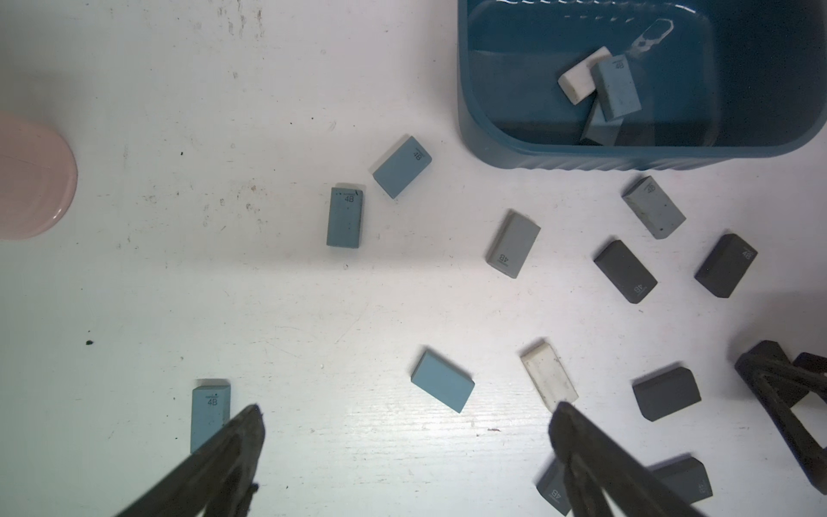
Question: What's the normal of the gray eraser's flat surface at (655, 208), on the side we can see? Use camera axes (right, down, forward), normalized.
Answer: (0.01, -0.05, -1.00)

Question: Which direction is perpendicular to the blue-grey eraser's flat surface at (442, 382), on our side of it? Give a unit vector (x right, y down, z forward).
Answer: (0.01, -0.05, -1.00)

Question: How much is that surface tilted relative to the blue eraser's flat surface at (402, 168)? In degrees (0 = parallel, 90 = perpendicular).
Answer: 2°

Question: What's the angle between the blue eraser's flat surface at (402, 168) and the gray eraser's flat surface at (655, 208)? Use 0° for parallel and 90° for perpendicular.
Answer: 2°

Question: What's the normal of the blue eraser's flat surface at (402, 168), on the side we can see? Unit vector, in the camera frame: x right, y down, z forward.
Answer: (0.00, -0.02, -1.00)

